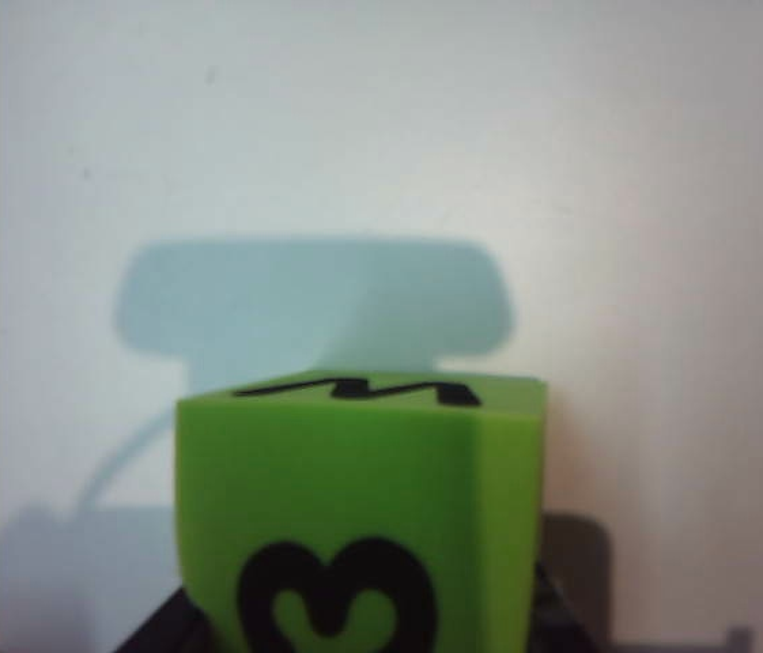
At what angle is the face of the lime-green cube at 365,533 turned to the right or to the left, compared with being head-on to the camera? 11° to the left
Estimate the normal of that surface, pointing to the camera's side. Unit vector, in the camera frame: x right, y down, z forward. (-0.17, 0.04, -0.99)
